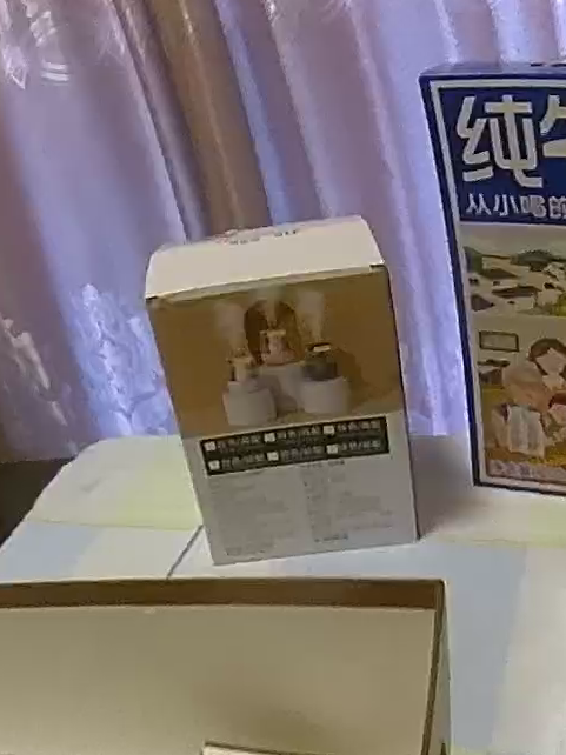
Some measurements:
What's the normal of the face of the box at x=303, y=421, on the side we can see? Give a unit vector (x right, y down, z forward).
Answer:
(0.02, 0.39, -0.92)
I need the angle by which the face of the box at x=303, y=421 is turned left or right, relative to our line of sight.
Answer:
2° right
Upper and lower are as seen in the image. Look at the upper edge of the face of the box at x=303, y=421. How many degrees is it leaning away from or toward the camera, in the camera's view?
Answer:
26° toward the camera
